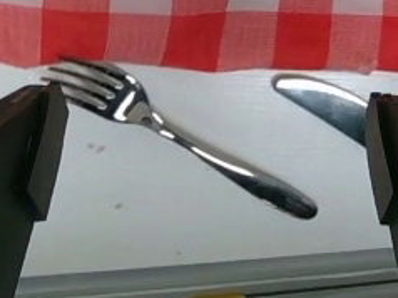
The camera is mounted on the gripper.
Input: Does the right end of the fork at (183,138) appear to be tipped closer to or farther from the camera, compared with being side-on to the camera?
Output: Farther
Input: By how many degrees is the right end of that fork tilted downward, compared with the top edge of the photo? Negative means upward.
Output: 31
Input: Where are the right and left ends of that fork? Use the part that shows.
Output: (316,216) and (52,59)
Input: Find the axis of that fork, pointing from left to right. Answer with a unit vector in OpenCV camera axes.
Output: x=0.76, y=0.45, z=0.48
